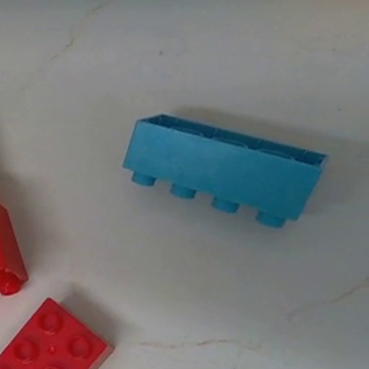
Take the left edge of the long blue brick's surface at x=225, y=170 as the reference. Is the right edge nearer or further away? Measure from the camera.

nearer

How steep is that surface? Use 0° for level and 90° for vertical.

29 degrees

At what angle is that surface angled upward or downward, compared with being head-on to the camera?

down by 7 degrees

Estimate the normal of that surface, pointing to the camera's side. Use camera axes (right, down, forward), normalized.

(-0.24, 0.13, -0.96)

